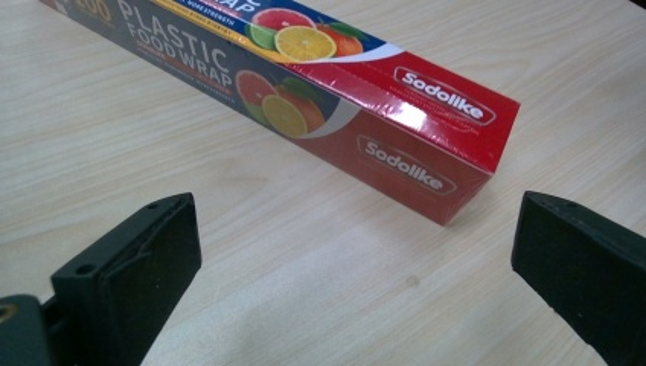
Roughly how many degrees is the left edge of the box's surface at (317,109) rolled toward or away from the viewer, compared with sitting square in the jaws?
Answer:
Away by 31 degrees.
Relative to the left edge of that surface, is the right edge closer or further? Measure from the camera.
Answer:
Closer.
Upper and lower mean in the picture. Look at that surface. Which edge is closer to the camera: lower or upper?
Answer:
Upper.
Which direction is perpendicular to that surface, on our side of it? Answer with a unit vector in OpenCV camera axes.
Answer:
x=-0.52, y=0.68, z=-0.52
